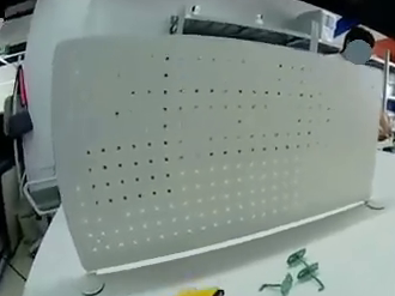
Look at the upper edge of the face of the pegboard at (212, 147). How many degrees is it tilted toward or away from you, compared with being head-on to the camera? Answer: Toward by 10°.
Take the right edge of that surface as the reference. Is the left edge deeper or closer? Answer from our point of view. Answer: Closer.
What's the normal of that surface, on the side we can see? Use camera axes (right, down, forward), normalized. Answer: [0.25, 0.16, -0.96]
